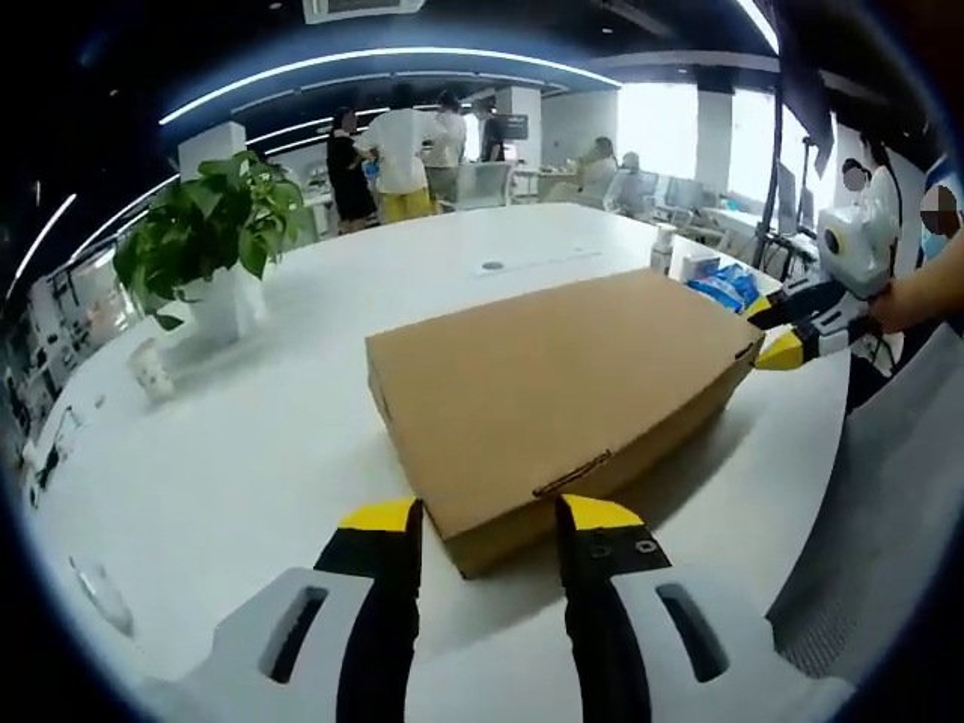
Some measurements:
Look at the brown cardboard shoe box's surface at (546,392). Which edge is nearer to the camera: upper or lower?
Lower.

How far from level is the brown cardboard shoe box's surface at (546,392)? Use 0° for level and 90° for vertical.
2°.

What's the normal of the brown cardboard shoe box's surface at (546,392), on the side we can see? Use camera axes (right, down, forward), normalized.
x=-0.03, y=-0.78, z=-0.62

